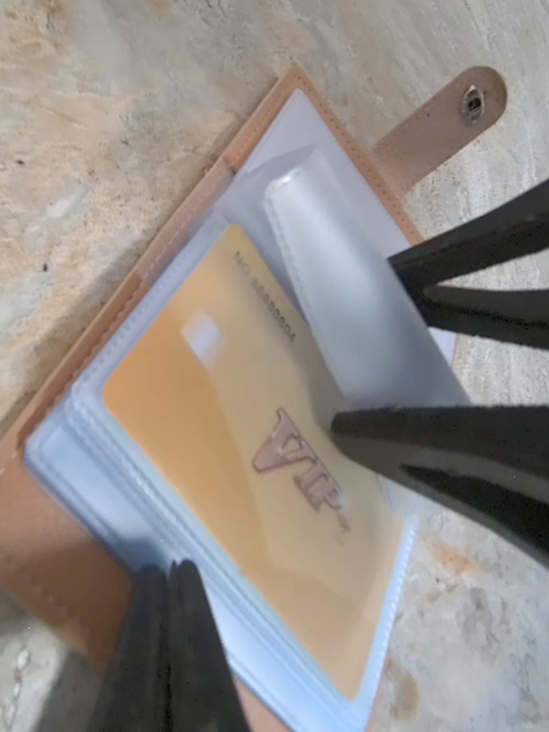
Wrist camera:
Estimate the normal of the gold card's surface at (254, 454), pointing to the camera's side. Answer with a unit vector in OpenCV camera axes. [0.74, -0.16, -0.65]
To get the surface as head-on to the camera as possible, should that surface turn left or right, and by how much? Turn it left by 46 degrees.
